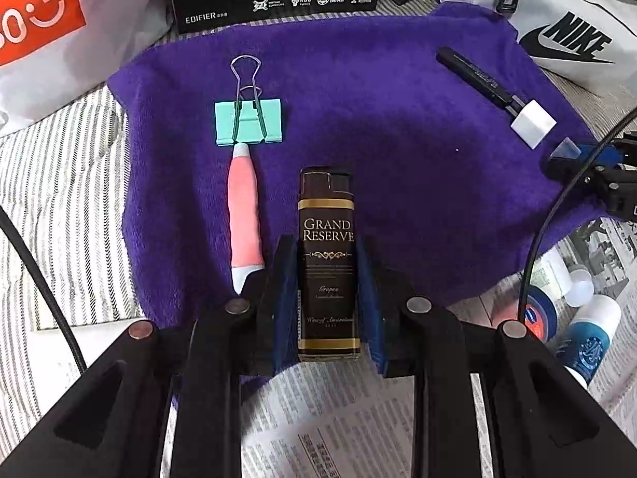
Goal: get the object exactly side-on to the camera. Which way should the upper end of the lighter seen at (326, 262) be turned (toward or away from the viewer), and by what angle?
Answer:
turn it toward the viewer by 12 deg
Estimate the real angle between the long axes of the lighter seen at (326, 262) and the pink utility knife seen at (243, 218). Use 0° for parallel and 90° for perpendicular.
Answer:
10 deg
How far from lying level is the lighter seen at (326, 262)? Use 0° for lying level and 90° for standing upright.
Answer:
4 deg
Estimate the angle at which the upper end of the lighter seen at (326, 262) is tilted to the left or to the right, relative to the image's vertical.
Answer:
to the left by 1 deg
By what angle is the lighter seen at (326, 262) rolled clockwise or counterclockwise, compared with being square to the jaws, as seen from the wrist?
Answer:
counterclockwise by 1 deg
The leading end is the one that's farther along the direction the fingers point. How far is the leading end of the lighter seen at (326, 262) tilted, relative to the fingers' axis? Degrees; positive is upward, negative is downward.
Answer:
46
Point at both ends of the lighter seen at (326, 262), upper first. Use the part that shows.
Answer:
(325, 166) and (328, 357)
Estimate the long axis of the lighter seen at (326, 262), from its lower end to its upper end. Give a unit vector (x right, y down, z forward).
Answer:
[-0.01, -0.97, 0.26]
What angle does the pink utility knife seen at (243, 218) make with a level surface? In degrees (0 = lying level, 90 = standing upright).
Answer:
1 deg
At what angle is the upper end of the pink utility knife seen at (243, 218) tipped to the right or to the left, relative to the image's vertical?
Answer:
to the left by 4 deg
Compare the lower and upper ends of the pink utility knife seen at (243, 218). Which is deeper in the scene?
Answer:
the upper end
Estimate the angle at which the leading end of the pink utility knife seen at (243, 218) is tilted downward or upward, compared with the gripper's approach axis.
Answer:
upward by 42 deg
